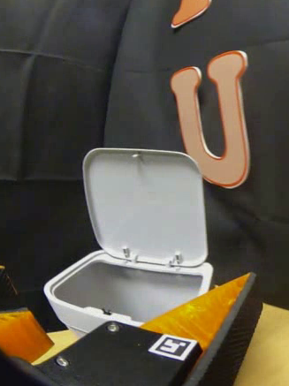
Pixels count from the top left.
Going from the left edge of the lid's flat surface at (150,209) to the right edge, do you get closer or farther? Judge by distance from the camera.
closer
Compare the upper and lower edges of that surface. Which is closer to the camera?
the upper edge
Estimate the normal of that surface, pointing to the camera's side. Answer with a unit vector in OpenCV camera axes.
x=-0.45, y=0.23, z=-0.86
